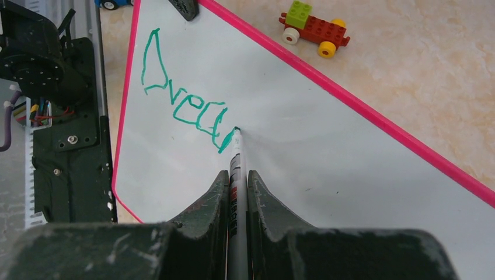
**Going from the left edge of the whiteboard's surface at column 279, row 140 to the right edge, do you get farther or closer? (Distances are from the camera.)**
closer

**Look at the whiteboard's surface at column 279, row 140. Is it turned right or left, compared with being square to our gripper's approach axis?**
left

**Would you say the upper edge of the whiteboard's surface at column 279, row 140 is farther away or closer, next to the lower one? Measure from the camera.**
closer

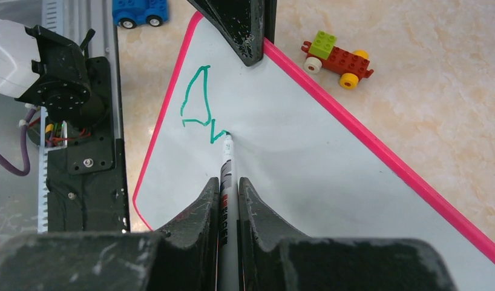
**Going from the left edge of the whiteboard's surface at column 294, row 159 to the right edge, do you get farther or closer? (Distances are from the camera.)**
closer

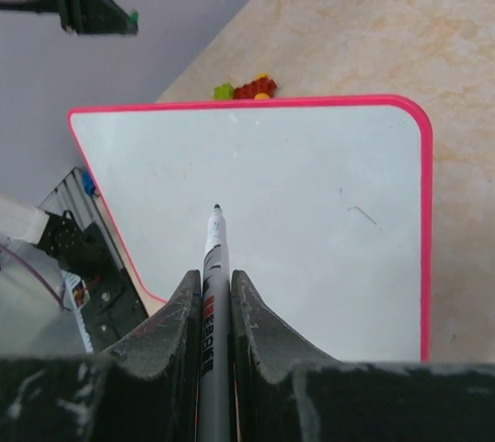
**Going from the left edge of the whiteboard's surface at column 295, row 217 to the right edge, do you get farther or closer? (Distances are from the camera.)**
closer

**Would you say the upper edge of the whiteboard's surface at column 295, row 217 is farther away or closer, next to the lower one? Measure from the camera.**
closer

